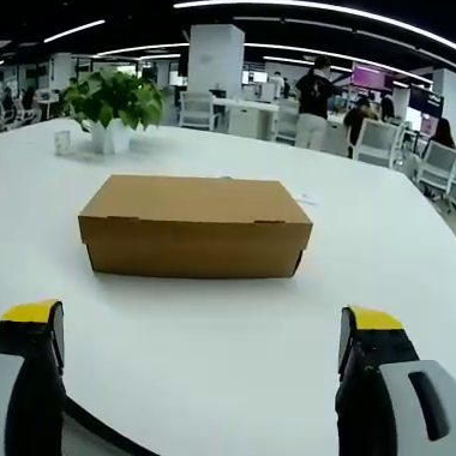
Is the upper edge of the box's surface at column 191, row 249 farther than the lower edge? no
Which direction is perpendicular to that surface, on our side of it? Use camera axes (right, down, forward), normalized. [0.12, 0.56, -0.82]
